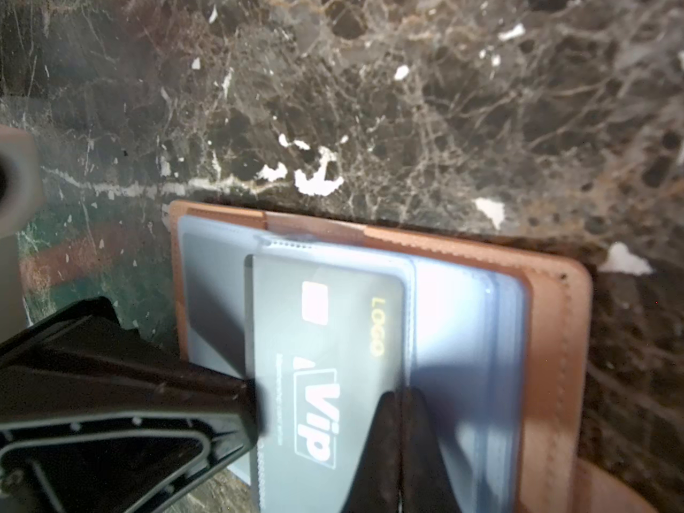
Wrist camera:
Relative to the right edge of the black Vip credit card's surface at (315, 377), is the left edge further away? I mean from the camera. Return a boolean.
True
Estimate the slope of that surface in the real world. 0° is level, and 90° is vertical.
5 deg.
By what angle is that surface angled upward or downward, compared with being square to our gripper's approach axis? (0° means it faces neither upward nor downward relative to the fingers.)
21 deg up.
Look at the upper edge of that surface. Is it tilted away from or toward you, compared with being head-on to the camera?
Toward.
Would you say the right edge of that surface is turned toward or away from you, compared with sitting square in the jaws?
Toward.
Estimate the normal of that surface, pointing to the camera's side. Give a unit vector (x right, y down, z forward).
x=-0.60, y=0.20, z=-0.77
